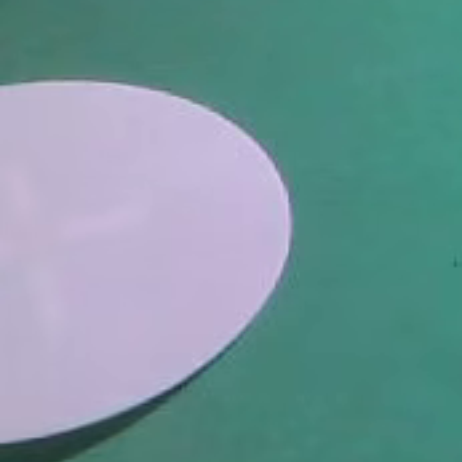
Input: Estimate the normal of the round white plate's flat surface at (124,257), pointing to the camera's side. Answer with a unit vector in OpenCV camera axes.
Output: x=-0.16, y=-0.66, z=-0.74
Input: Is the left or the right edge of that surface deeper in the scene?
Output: left
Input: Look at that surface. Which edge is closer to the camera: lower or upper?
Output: lower
